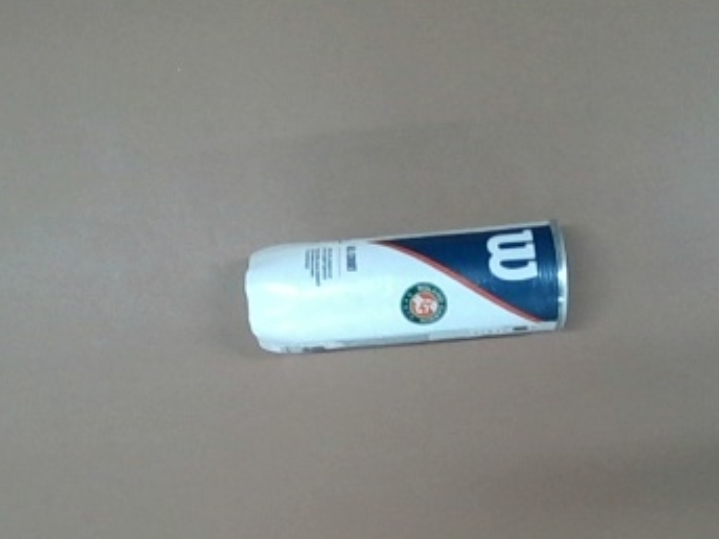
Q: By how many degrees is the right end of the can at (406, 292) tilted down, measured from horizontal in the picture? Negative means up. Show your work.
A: Ends: right (567, 279); left (247, 305)
Result: -5
